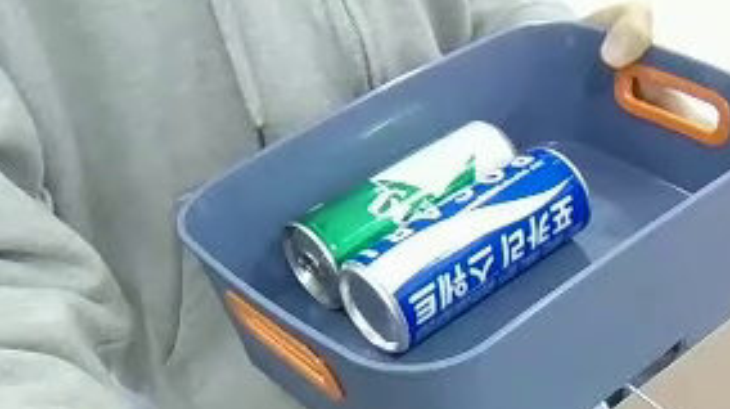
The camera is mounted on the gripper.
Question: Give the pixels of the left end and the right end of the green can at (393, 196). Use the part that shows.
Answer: (286, 265) and (503, 131)

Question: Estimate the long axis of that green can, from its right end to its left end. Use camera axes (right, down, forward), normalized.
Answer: x=-0.76, y=0.49, z=-0.42

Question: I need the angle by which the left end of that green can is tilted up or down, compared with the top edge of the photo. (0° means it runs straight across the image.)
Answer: 32 degrees down

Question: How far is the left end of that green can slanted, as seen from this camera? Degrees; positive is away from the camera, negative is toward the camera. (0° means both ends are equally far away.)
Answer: -27

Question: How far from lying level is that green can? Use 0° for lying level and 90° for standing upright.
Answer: 0 degrees

